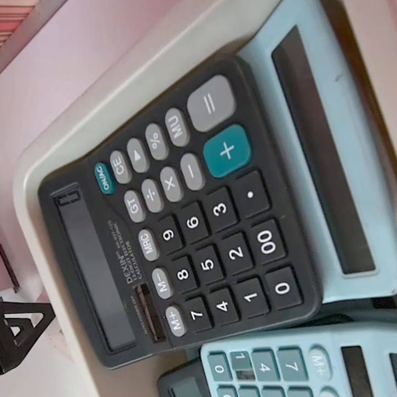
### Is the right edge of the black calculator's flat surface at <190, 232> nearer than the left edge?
Yes.

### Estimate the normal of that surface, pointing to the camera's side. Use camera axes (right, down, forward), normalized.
(-0.46, 0.05, -0.88)

